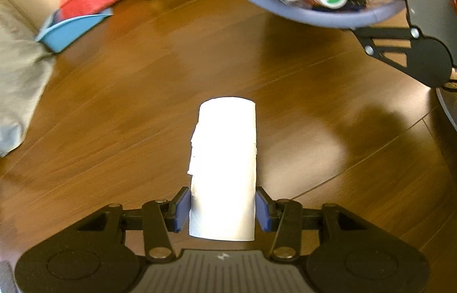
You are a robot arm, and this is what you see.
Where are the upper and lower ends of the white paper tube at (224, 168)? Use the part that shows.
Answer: (225, 96) and (222, 240)
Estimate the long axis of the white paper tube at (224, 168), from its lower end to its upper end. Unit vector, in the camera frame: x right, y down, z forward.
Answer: x=0.01, y=-0.95, z=0.30
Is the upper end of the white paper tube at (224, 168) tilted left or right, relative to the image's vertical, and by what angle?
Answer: 1° right
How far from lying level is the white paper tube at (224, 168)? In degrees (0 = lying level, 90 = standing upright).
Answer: 3°
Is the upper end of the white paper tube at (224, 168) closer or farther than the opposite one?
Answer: farther
